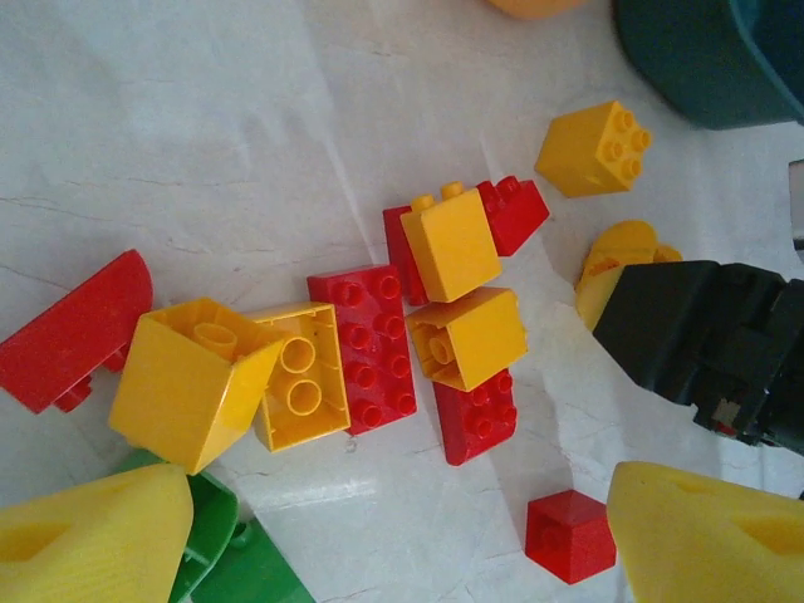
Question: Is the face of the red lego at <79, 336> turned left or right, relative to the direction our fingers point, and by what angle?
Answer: Right by 33°

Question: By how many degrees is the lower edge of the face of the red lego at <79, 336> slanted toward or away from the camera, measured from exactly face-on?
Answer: Away by 8°

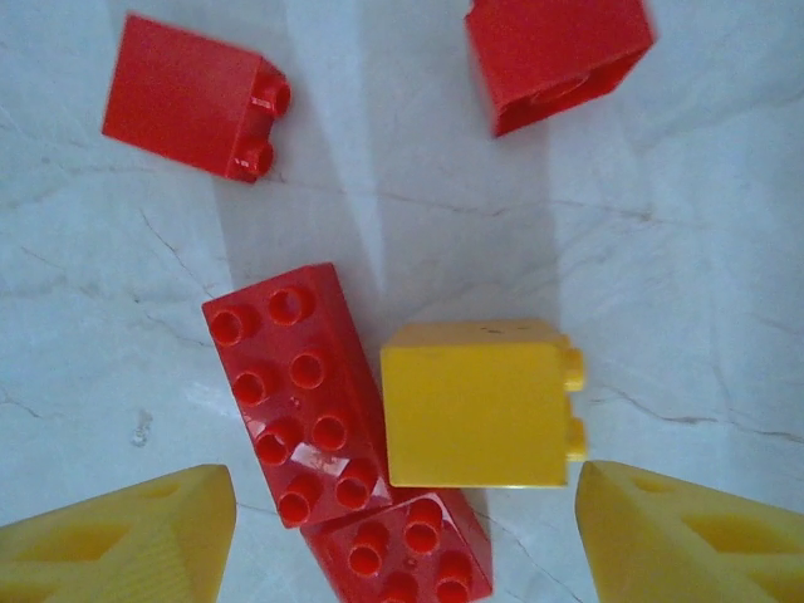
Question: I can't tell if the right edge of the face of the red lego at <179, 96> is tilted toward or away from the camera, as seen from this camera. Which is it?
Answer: Toward

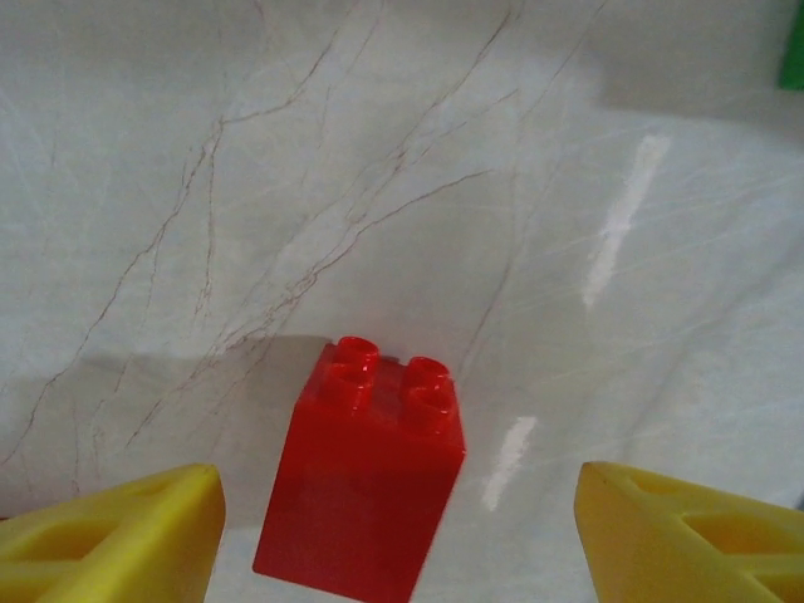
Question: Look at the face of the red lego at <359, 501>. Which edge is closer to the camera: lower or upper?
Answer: Upper

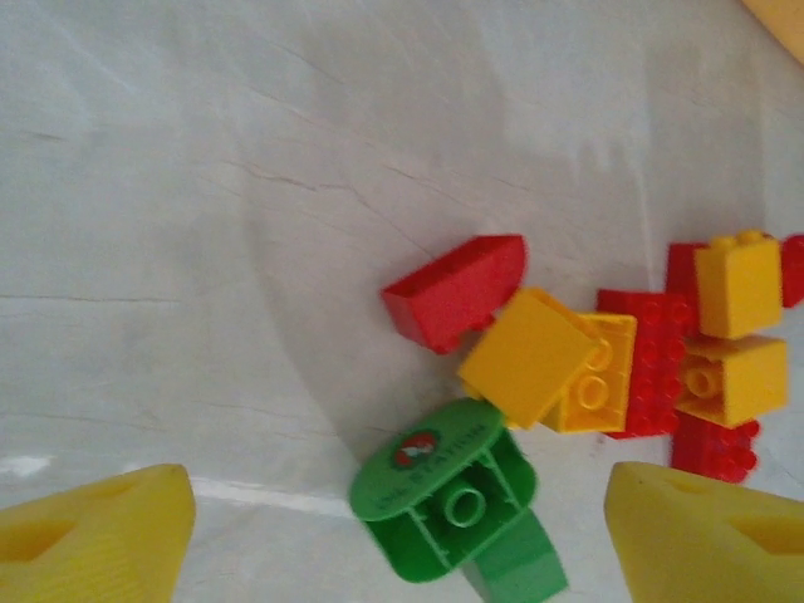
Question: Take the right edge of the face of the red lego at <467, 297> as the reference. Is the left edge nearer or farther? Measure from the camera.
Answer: Nearer

